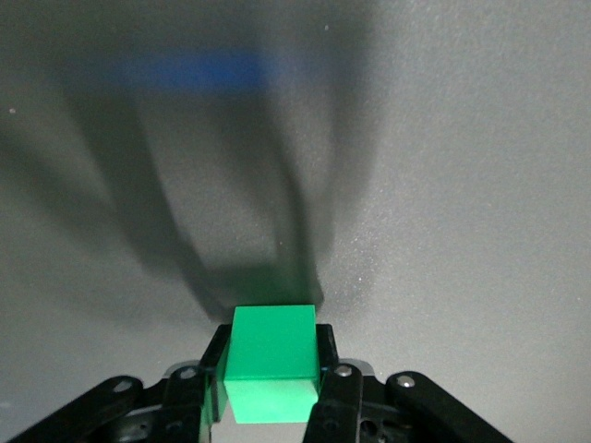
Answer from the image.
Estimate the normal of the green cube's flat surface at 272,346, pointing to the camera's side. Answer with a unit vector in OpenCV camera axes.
[-0.01, -0.79, -0.62]
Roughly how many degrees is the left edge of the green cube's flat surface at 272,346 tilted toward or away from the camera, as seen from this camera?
4 degrees away.
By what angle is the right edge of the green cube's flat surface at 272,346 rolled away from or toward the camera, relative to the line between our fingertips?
1 degree away.
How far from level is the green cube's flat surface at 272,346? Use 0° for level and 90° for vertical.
88 degrees.
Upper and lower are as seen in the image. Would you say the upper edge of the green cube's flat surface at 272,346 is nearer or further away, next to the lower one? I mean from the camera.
Further away.
